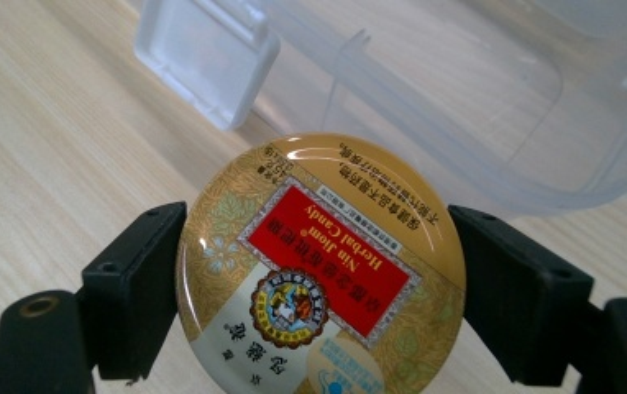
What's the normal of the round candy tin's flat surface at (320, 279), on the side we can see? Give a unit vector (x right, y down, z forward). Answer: x=0.09, y=-0.18, z=-0.98
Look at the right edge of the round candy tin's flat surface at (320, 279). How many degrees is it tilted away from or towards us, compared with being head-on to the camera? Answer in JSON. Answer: {"direction": "away", "degrees": 6}
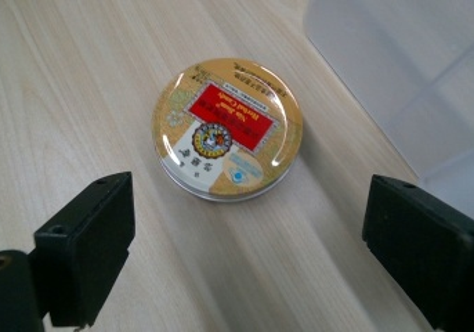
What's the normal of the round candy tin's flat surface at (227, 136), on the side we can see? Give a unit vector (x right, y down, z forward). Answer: x=0.05, y=-0.31, z=-0.95
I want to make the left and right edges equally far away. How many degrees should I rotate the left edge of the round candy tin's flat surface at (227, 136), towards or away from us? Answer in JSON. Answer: {"turn": "away", "degrees": 1}
